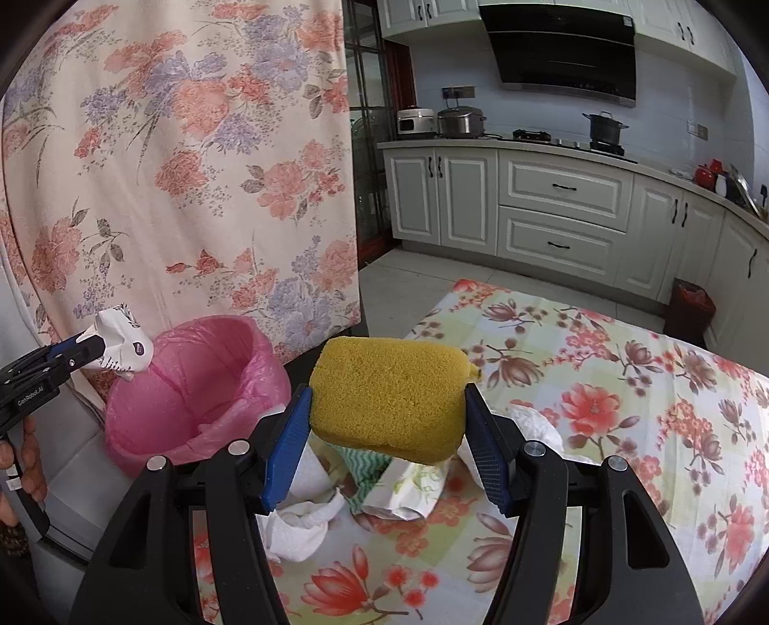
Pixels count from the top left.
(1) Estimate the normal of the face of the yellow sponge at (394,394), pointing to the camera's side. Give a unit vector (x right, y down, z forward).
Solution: x=-0.06, y=-0.63, z=-0.77
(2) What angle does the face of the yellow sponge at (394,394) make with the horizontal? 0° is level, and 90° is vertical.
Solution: 16°.
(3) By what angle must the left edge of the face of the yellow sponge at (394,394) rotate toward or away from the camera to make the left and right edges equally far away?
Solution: Turn it toward the camera by 2°.
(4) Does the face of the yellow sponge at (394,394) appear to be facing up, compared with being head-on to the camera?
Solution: Yes.
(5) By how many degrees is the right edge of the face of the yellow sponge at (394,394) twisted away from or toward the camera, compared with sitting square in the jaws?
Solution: Toward the camera by 3°.
